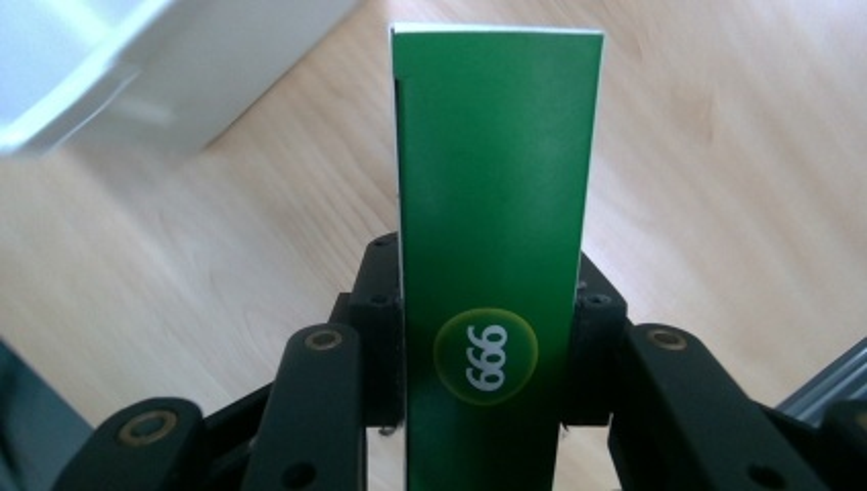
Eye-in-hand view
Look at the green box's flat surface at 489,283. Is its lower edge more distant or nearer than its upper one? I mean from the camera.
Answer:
more distant
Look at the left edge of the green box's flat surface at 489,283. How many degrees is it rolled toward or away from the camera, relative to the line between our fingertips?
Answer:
1° away
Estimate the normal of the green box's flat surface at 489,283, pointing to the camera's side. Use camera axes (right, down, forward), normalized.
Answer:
(-0.01, 0.28, -0.96)
